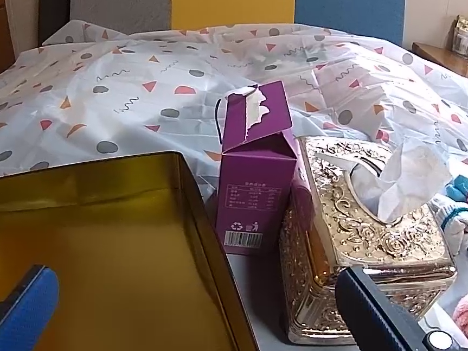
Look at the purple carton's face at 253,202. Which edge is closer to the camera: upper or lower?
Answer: The upper edge
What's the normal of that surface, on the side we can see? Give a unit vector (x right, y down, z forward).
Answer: x=0.00, y=0.59, z=-0.81
